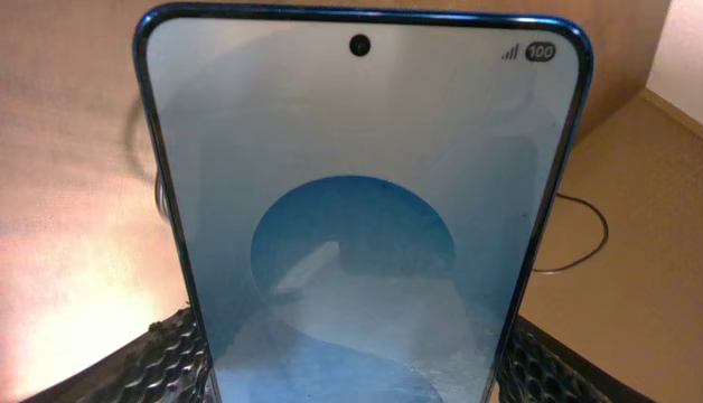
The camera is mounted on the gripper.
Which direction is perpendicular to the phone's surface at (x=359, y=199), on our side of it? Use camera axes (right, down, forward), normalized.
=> (-0.07, 0.44, -0.90)
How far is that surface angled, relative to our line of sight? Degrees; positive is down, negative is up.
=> 26
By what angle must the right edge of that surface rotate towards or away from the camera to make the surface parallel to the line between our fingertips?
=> Turn it away from the camera by 3°
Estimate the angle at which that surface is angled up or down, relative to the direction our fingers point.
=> 0°
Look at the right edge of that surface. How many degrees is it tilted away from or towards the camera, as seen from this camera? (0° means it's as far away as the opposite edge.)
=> Towards by 3°
